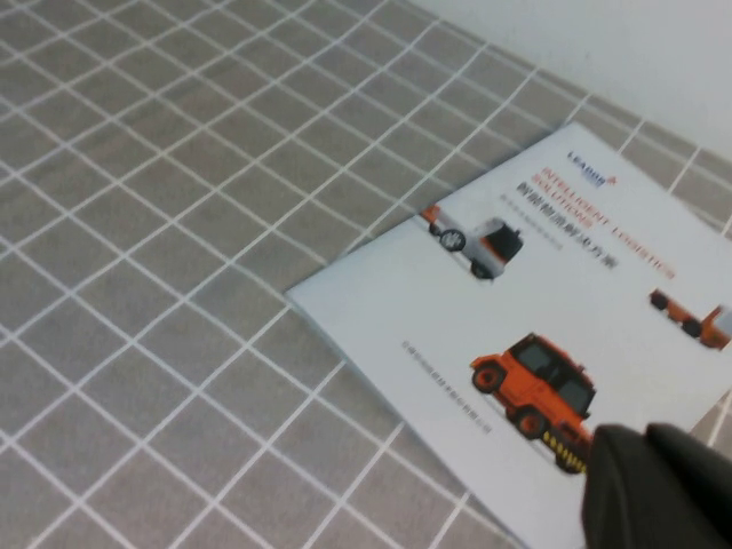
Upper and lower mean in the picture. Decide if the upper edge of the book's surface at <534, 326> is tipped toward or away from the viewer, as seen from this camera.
away from the viewer
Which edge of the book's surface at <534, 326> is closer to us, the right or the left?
the left edge
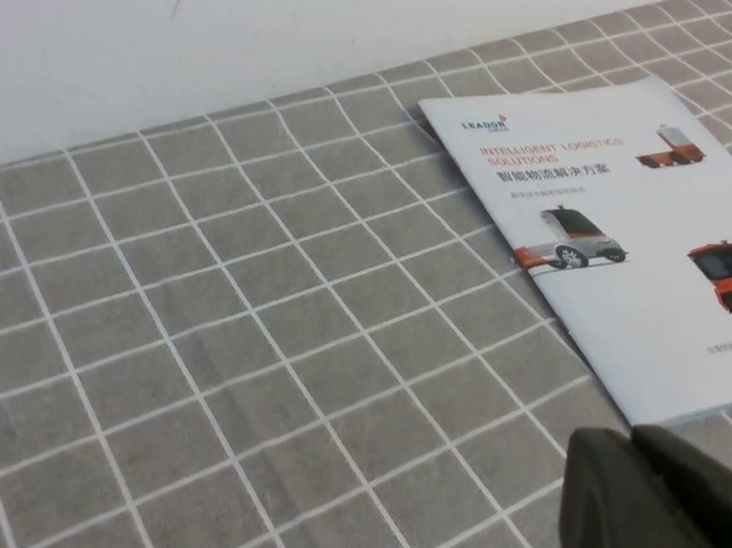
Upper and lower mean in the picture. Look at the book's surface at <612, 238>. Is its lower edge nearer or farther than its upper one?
nearer
